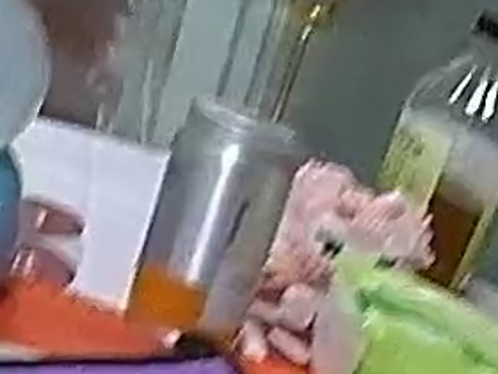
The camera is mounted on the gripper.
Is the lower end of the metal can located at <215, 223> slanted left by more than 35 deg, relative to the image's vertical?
No
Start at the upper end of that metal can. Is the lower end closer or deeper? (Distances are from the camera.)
Deeper
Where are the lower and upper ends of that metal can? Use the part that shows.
<177, 338> and <250, 110>
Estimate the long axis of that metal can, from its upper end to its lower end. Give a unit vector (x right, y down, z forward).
(-0.34, 0.93, 0.13)
